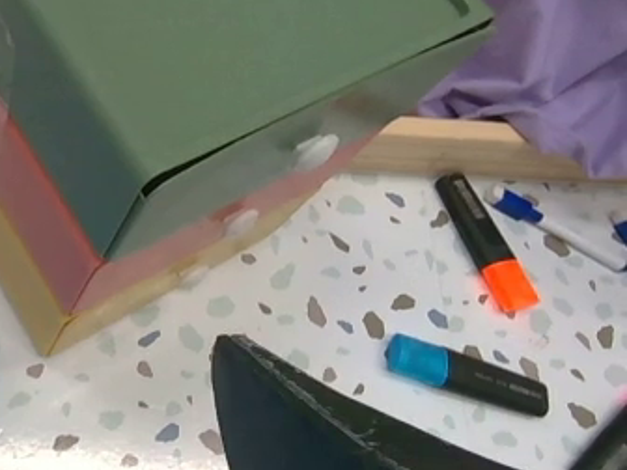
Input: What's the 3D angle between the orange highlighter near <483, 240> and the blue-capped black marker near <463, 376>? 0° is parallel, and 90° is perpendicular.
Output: 59°
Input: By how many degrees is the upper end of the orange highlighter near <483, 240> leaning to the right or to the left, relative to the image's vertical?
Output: 31° left
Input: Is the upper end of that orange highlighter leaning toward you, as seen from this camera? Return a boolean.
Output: false
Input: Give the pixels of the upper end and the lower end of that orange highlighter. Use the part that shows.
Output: <444, 175> and <523, 308>
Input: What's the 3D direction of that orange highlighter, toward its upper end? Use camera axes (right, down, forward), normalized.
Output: x=-0.40, y=-0.87, z=0.29
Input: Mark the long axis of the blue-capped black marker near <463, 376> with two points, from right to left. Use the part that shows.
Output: <549, 405> and <386, 349>
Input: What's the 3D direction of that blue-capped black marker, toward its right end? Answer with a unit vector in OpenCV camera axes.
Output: x=0.87, y=0.32, z=0.37
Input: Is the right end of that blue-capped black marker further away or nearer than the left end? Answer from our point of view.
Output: further away
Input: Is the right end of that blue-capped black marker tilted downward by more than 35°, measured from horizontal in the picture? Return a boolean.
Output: false
